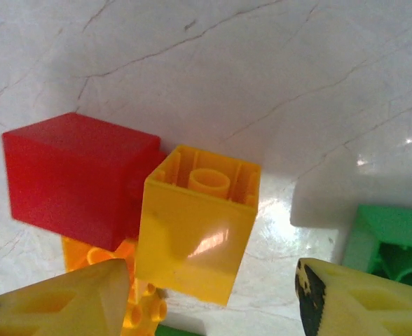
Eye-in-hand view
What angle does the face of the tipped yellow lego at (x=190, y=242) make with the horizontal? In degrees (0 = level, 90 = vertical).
2 deg

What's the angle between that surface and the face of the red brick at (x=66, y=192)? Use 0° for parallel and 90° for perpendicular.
2 deg

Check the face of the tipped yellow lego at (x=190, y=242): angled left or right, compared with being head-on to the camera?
Left

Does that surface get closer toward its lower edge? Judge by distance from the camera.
No

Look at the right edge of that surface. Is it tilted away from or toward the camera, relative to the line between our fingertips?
Toward the camera

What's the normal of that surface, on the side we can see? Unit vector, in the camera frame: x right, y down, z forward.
[-0.19, 0.40, -0.90]

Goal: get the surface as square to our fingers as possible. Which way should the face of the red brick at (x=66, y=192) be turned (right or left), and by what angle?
Turn it 10 deg right

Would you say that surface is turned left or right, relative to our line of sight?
Left

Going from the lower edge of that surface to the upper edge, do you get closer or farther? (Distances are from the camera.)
Closer

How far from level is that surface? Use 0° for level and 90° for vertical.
1 deg

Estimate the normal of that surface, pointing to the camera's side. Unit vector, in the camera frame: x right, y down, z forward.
[-0.19, 0.38, -0.91]

